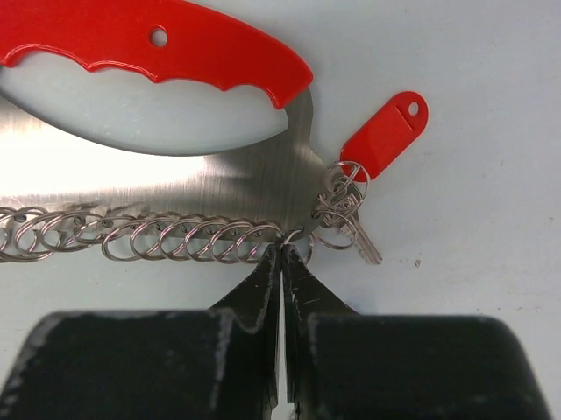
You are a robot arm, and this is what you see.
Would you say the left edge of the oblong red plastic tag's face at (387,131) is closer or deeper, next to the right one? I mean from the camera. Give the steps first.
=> Normal (right, down, forward): x=0.27, y=0.20, z=-0.94
Result: closer
